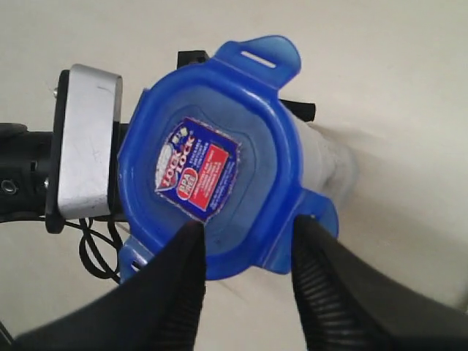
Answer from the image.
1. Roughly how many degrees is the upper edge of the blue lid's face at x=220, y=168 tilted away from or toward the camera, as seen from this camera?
4 degrees toward the camera.
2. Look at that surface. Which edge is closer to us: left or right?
The right edge.
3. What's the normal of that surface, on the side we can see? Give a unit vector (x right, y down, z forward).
x=-0.47, y=0.07, z=-0.88
